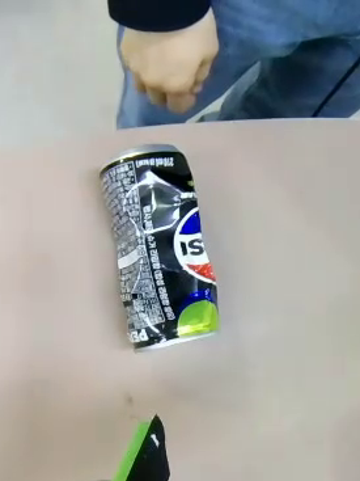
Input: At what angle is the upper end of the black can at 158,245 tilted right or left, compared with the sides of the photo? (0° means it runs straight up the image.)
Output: 11° left
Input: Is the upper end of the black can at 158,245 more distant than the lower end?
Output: yes
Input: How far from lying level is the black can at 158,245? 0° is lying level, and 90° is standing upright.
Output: 2°
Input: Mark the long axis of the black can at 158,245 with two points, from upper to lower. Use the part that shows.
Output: 140,147 and 178,342
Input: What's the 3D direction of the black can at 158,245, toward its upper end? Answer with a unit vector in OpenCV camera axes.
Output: [-0.20, -0.96, 0.20]
